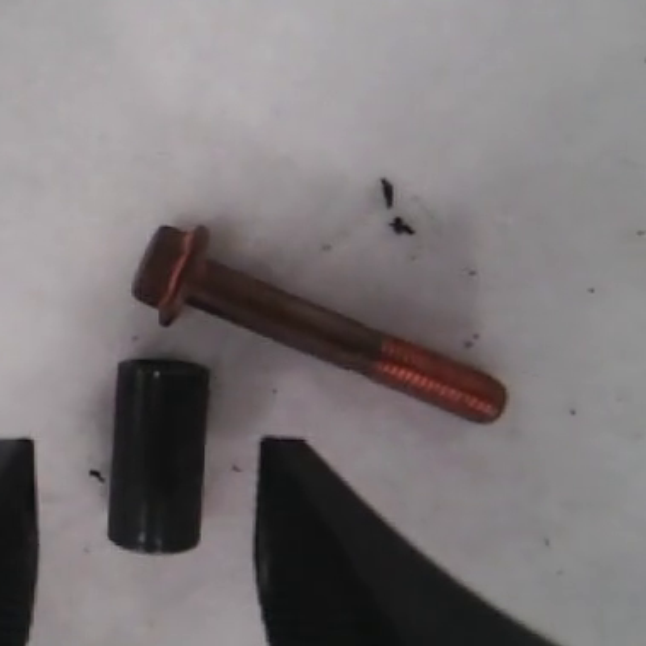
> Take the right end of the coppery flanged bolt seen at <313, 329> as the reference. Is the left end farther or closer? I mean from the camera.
Closer.
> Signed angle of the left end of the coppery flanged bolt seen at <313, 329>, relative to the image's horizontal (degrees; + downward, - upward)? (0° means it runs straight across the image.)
-22
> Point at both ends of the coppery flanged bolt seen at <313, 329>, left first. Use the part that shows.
<142, 259> and <504, 408>
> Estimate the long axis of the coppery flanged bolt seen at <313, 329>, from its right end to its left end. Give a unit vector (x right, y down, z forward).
(-0.88, -0.37, -0.30)
